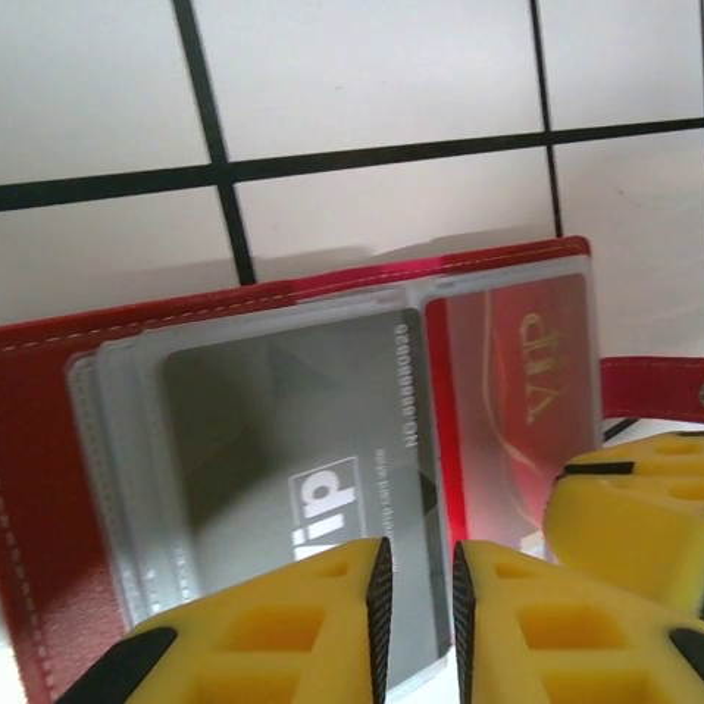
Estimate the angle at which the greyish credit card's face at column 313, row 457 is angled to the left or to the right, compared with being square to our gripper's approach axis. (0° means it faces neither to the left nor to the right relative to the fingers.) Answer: 40 degrees to the right
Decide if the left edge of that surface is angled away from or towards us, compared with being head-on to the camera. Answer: towards us
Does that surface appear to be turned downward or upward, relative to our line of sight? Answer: downward
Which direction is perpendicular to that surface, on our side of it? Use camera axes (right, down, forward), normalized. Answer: (0.52, 0.09, -0.85)
